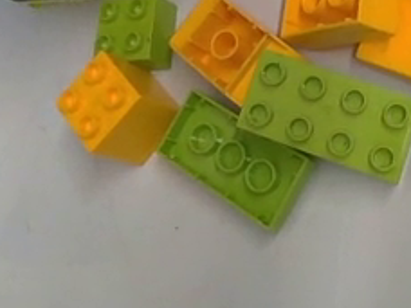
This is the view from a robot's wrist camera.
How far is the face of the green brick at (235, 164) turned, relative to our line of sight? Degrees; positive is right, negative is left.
-27

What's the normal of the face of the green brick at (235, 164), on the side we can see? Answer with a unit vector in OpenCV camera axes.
x=-0.49, y=-0.16, z=-0.86

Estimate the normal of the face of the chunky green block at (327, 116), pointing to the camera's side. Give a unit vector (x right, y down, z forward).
x=-0.28, y=0.06, z=-0.96

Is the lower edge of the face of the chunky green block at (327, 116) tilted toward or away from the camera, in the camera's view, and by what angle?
1° away from the camera

